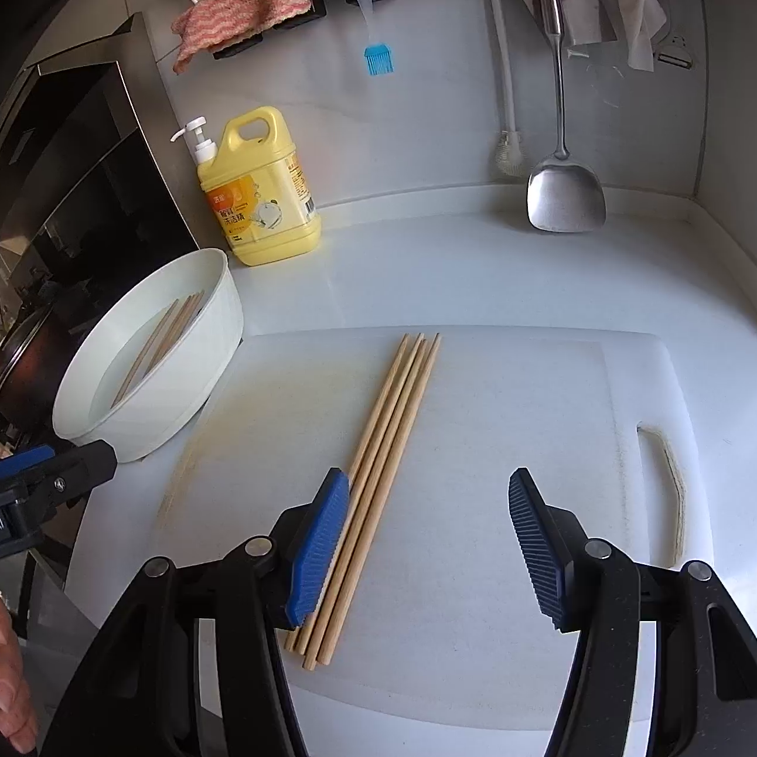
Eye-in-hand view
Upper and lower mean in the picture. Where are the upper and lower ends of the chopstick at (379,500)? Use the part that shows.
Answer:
(438,334) and (322,663)
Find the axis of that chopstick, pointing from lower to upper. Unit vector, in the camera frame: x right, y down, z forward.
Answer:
[0.34, -0.76, 0.55]
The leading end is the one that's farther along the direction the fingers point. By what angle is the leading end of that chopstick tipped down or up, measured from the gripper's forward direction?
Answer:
up by 40 deg
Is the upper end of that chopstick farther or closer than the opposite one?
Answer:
farther
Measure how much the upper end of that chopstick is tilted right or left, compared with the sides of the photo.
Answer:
right by 19 deg
